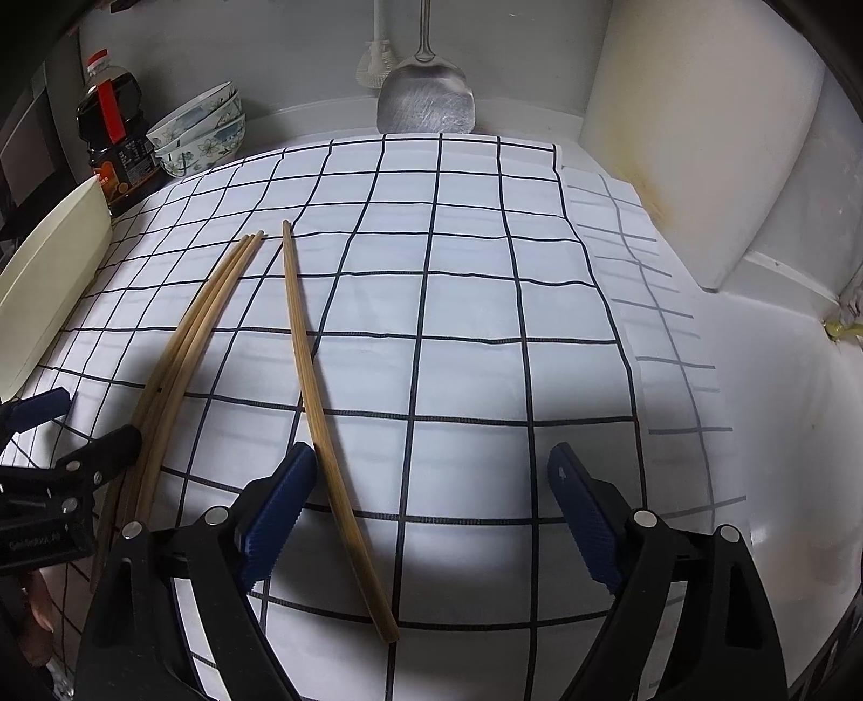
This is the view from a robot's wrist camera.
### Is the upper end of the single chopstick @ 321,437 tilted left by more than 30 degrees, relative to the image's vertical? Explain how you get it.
Ends: upper 286,220; lower 393,642
Result: no

